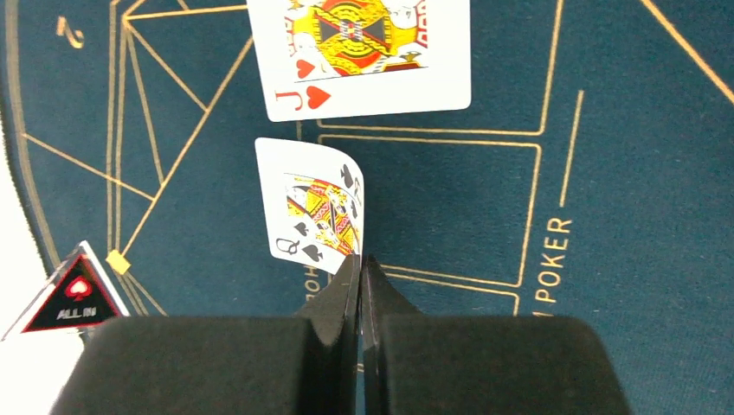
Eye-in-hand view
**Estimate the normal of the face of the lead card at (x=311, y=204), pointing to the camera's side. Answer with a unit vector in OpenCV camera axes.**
(-0.41, 0.34, -0.84)

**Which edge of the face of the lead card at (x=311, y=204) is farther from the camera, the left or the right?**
left

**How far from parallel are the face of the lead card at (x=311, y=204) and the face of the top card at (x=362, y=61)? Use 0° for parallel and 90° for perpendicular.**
3°

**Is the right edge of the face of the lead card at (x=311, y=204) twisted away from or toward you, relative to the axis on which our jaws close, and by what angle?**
toward by 24°

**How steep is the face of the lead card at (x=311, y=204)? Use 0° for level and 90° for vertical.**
3°

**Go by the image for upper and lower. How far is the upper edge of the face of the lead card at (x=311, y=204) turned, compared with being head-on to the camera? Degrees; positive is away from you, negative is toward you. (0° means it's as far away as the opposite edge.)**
-23

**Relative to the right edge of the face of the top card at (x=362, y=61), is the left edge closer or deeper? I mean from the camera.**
deeper

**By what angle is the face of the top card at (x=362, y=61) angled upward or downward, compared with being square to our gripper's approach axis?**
up by 28°

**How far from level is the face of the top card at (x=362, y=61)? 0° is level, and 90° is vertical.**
0°

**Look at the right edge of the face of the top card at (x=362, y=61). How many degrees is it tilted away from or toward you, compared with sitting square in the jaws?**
toward by 21°

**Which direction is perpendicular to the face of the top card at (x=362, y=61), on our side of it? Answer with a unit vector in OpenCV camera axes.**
(-0.36, 0.34, -0.87)

